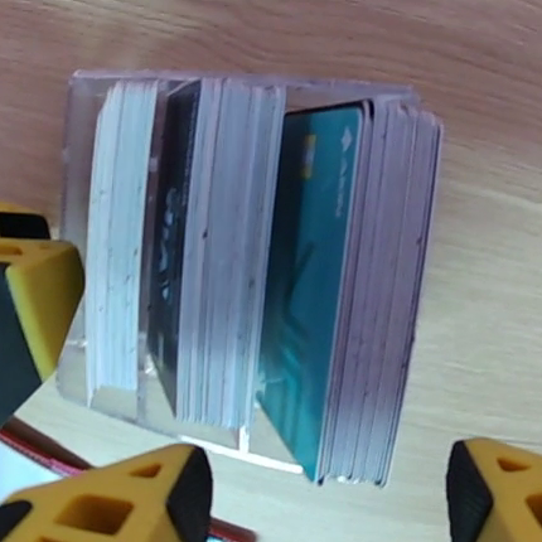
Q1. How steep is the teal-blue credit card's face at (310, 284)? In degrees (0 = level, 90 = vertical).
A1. 62°

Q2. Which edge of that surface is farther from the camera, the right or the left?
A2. left

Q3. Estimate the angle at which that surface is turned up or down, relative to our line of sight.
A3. 1° up

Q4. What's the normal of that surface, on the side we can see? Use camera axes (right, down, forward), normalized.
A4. x=-0.93, y=-0.02, z=-0.36

